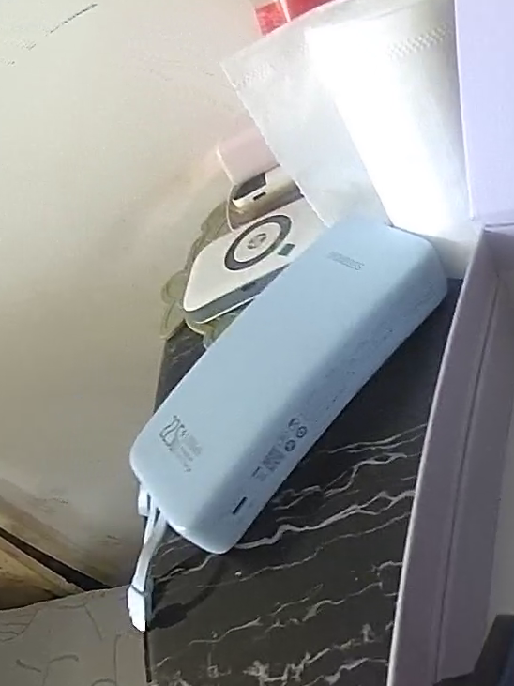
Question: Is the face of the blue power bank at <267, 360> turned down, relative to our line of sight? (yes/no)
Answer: No.

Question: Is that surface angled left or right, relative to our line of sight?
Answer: Left.

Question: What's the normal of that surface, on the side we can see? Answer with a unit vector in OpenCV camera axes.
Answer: (-0.51, -0.60, -0.61)

